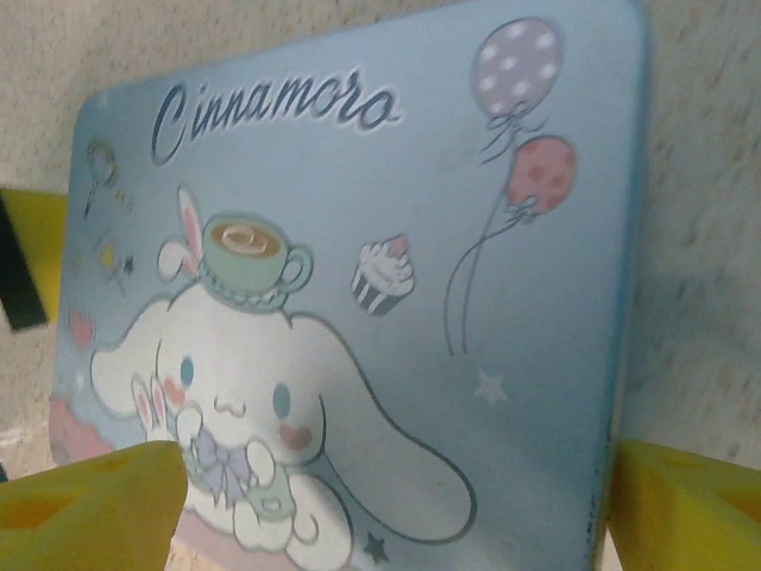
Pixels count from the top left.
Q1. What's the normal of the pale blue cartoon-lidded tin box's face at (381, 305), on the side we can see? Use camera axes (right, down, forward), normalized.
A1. (-0.51, -0.03, -0.86)

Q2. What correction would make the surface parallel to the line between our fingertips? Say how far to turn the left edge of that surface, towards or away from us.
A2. turn it towards us by 30°

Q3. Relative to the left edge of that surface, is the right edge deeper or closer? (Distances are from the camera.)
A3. closer

